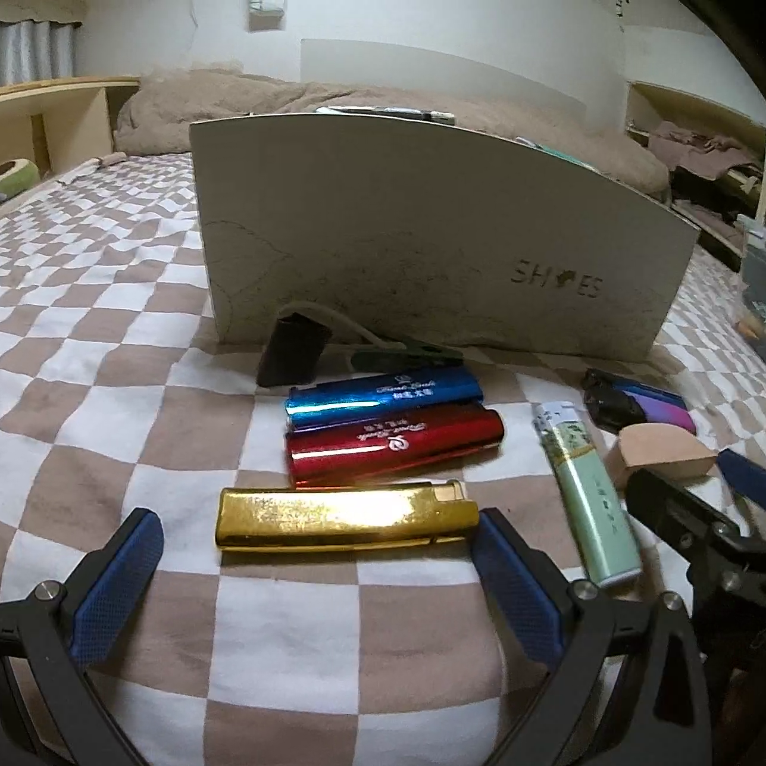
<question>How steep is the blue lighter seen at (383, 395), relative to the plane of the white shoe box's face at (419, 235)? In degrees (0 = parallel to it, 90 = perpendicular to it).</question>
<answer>14°</answer>
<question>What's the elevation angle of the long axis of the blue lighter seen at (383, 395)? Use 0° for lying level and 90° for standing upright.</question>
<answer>0°</answer>
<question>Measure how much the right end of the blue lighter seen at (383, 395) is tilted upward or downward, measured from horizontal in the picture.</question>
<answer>10° upward</answer>
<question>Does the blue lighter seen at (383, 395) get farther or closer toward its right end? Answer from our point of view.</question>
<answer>Farther</answer>
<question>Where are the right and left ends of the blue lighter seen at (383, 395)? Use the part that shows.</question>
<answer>(480, 378) and (285, 413)</answer>
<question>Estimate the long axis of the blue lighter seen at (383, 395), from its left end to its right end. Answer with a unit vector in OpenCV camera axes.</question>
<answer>(0.92, -0.16, 0.35)</answer>
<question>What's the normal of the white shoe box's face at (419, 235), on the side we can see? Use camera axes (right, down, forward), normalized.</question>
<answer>(0.12, 0.67, -0.73)</answer>
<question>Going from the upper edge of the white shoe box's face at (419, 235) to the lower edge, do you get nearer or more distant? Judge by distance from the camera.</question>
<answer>More distant</answer>
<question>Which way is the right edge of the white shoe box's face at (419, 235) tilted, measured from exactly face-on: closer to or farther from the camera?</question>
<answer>Farther from the camera</answer>
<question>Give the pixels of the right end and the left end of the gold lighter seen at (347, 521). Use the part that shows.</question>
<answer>(479, 509) and (215, 521)</answer>
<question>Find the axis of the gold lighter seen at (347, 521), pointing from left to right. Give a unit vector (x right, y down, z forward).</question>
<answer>(0.98, -0.01, 0.22)</answer>
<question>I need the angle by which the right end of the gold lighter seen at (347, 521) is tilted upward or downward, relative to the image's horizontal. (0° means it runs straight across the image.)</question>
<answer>3° upward</answer>
